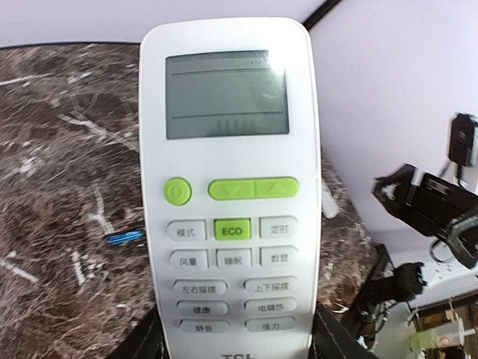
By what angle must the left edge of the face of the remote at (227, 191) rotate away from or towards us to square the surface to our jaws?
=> turn it away from us by 2 deg
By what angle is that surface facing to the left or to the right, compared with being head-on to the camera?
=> 0 deg
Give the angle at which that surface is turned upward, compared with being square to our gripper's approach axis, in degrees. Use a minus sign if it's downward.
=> 18
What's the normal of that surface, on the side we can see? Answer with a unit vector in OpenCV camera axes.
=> (0.05, 0.09, -0.99)
